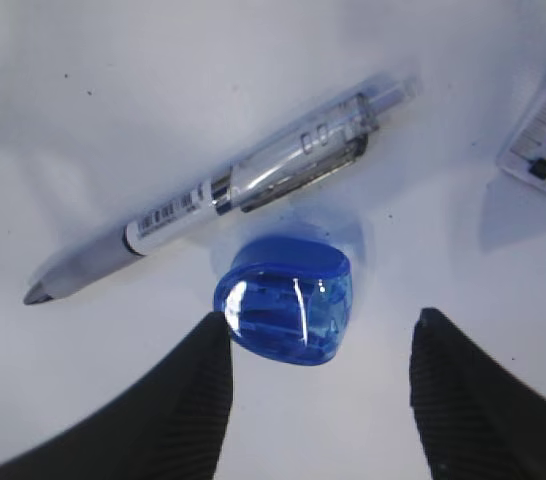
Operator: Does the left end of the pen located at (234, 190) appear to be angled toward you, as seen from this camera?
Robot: no
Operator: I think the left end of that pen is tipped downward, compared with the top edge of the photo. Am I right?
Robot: yes
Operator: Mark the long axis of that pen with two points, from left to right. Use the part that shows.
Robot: (22, 300) and (421, 92)
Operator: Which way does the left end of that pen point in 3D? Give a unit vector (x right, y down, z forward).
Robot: x=-0.82, y=0.38, z=0.43
